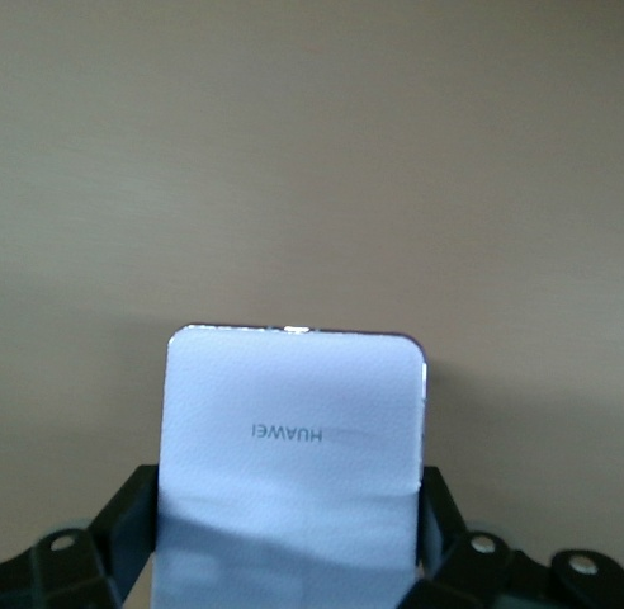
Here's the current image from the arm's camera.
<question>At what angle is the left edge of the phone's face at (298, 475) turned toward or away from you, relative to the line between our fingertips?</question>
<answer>away by 5°</answer>
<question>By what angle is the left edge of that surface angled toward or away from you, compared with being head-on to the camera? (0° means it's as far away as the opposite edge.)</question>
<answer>away by 8°</answer>
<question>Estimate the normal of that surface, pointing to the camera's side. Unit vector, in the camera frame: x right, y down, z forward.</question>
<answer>(-0.12, -0.07, -0.99)</answer>
